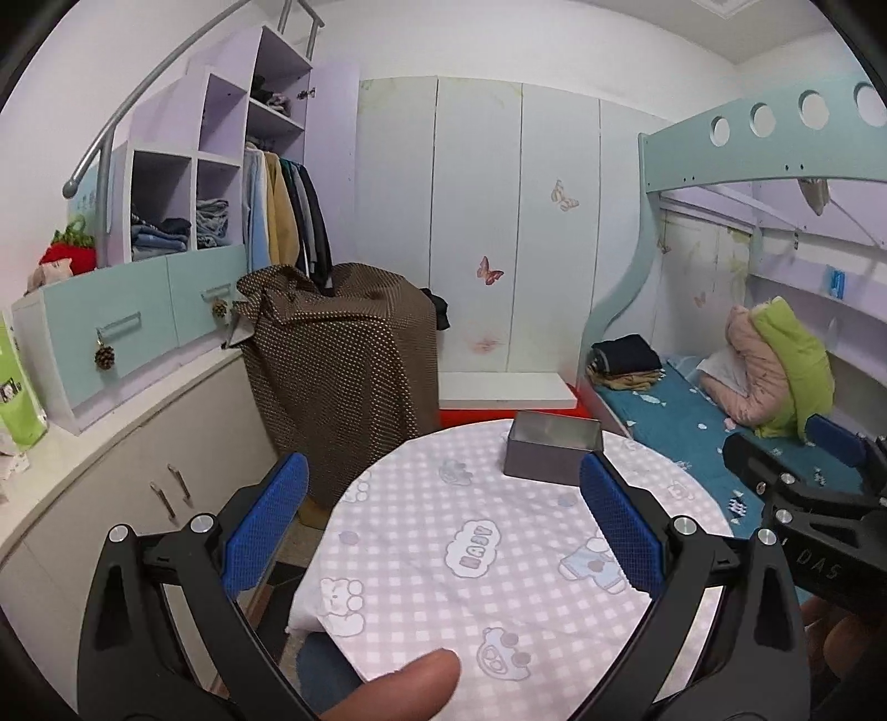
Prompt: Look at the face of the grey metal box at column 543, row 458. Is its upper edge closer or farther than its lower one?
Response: closer

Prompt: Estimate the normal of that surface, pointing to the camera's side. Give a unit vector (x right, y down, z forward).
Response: [-0.35, 0.31, -0.88]

